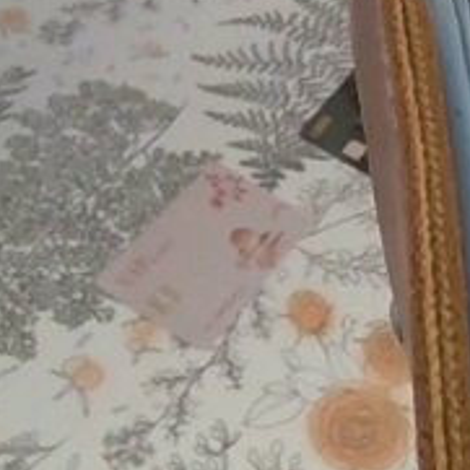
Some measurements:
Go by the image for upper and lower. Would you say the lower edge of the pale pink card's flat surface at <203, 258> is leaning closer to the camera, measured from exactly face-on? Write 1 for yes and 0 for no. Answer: 1
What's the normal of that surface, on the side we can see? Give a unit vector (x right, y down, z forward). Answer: (0.14, -0.61, -0.78)
